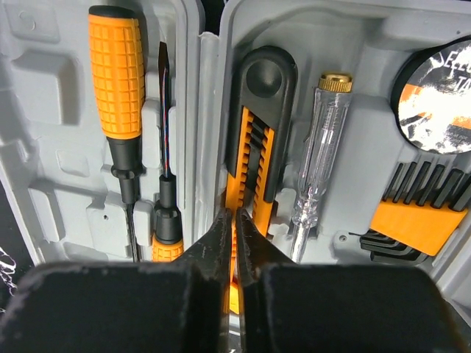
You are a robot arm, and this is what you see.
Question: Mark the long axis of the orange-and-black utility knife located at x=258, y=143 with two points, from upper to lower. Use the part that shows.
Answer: x=270, y=46 and x=247, y=233

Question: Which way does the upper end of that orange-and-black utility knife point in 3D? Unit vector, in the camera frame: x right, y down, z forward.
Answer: (0.07, -0.86, -0.50)

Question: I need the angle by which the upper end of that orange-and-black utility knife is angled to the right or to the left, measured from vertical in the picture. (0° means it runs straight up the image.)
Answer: 7° to the right

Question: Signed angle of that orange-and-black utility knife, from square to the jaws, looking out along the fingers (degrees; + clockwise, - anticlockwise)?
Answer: 5

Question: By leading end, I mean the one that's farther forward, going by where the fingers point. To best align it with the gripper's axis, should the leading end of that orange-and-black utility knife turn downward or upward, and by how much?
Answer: Turn it 71° downward

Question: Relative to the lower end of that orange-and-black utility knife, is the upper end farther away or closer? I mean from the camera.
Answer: Closer

